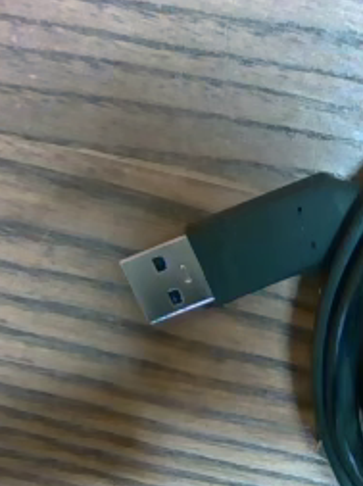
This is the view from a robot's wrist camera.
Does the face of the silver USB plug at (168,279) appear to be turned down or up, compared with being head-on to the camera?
Down
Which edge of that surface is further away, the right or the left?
The left edge
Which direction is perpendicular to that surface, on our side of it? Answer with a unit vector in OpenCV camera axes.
(-0.36, 0.15, -0.92)
